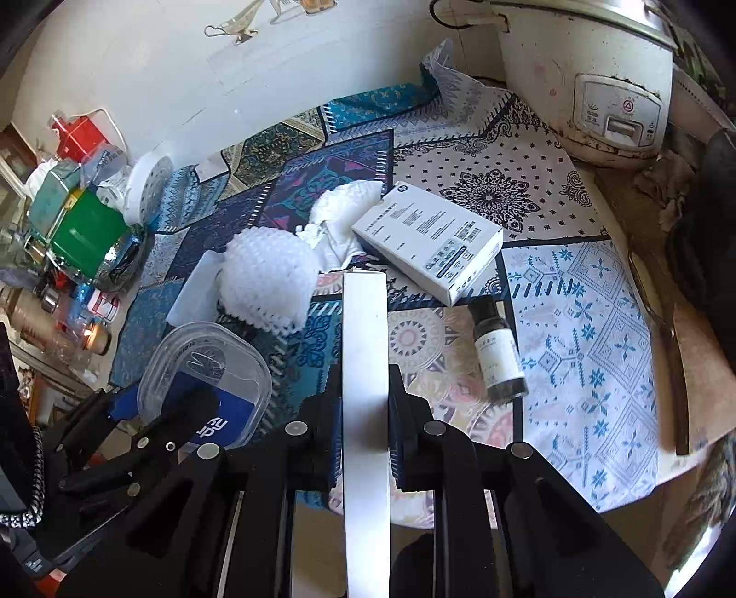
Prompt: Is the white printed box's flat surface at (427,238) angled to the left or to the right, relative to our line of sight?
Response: left

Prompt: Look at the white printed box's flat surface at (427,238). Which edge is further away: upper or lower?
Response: upper

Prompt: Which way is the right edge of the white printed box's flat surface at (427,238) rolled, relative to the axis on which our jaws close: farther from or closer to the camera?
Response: closer

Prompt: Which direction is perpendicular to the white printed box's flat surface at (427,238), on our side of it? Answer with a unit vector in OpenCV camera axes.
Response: (-0.33, -0.47, -0.82)

